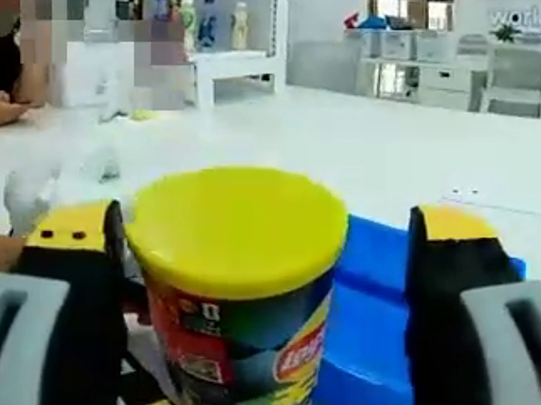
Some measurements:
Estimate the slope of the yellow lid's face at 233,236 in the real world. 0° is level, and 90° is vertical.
3°

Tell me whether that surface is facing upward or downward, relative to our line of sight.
Up

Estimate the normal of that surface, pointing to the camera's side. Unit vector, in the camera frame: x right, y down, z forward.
(0.02, -0.84, -0.54)

